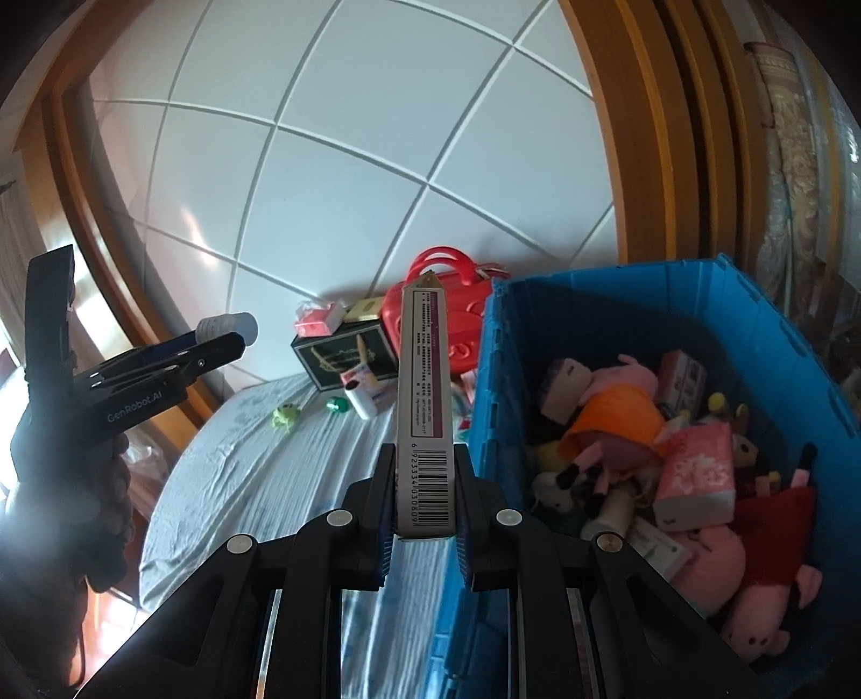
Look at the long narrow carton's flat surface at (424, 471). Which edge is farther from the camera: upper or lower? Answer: Upper
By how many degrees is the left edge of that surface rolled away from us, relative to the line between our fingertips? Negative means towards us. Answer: 11
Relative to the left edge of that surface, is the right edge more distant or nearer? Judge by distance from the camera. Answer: Nearer
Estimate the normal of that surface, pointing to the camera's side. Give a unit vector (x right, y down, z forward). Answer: (-0.17, -0.60, -0.78)
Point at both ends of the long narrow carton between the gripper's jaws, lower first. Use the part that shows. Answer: (428, 538) and (417, 274)
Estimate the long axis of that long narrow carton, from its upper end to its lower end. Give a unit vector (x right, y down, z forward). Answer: (0.05, 0.83, -0.56)
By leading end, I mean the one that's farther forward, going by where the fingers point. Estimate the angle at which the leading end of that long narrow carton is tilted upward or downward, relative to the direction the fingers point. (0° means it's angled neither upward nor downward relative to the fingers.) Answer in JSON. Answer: {"direction": "up", "degrees": 44}
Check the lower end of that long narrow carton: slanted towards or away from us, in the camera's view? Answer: Towards
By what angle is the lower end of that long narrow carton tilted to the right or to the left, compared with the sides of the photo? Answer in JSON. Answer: {"direction": "right", "degrees": 2}
